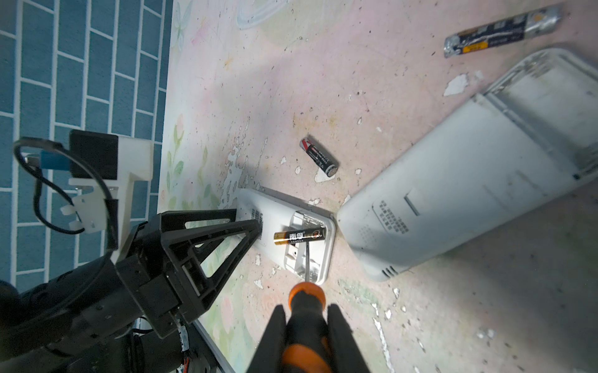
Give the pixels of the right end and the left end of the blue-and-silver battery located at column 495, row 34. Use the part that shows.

column 561, row 16 and column 443, row 47

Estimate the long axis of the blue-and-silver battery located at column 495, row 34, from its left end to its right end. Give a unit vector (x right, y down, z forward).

[0.76, 0.08, -0.65]

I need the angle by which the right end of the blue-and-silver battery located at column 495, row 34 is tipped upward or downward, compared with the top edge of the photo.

upward by 15 deg

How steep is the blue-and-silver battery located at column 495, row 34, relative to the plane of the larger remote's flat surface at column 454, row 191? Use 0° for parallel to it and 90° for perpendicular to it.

3 deg

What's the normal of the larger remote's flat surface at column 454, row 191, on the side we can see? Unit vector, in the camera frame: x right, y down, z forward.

[-0.68, -0.06, -0.73]

